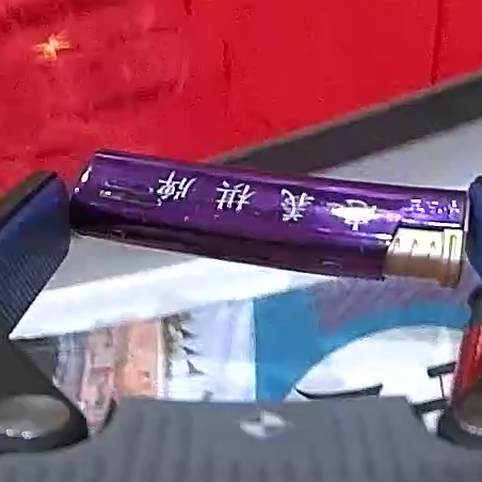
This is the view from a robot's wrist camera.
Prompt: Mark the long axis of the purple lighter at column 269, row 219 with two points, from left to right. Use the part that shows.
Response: column 74, row 184 and column 465, row 244

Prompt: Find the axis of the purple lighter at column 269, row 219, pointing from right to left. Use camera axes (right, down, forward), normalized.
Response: (-0.96, -0.16, 0.23)

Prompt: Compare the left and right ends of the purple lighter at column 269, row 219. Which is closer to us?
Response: Right

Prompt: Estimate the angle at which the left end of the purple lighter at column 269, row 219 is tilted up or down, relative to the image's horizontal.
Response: Up by 9 degrees

